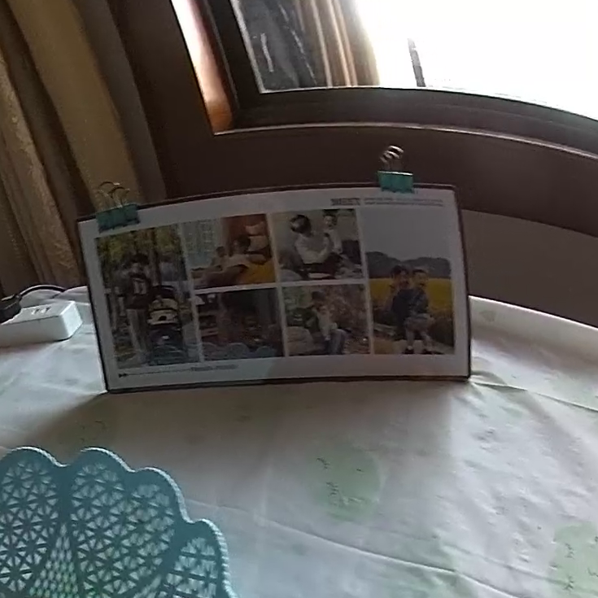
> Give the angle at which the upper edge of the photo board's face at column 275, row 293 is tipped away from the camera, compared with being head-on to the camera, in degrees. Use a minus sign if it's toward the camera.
-3
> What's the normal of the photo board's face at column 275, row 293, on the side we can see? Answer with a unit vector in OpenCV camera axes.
[0.03, 0.06, -1.00]
